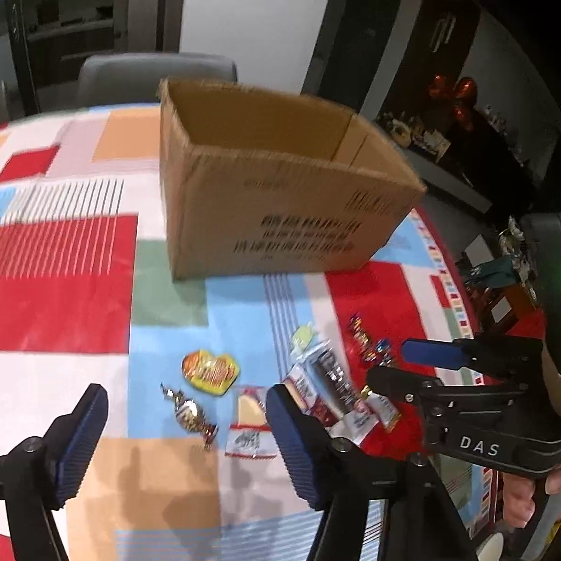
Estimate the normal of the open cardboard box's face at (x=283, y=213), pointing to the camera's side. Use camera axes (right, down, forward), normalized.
(0.26, 0.86, -0.44)
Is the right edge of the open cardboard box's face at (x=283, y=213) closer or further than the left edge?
further
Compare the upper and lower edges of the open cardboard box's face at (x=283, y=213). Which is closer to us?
upper
